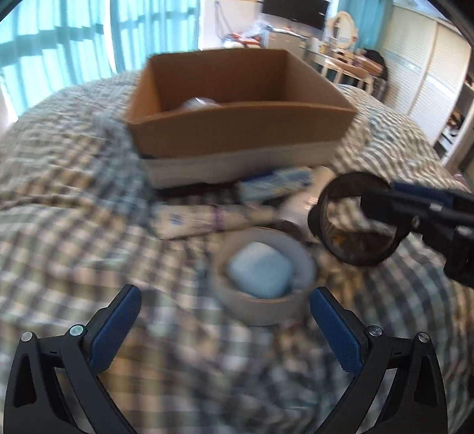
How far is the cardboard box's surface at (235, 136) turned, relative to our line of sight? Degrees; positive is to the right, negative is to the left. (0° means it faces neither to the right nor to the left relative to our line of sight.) 20
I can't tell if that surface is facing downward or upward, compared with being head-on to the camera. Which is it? Downward.
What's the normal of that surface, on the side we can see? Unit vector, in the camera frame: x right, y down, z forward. x=0.27, y=0.82, z=-0.50
